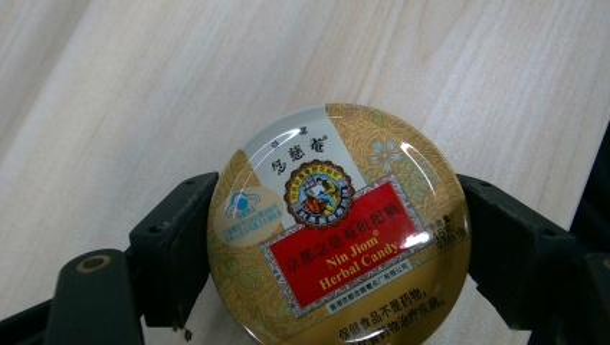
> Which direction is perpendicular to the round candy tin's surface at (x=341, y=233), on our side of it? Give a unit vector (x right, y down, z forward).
x=0.01, y=-0.09, z=-1.00
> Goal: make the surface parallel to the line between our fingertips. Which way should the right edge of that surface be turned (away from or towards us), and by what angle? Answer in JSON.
{"turn": "none", "degrees": 0}
